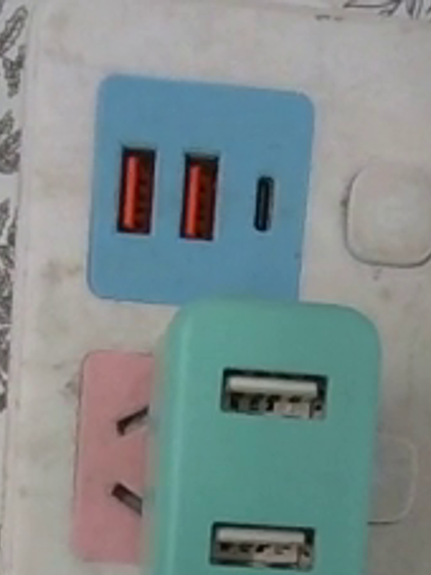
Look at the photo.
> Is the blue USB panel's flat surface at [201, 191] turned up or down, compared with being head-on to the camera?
Up
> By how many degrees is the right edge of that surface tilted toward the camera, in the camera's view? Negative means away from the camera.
-3
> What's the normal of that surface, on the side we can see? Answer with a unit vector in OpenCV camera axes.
[0.06, -0.16, -0.99]
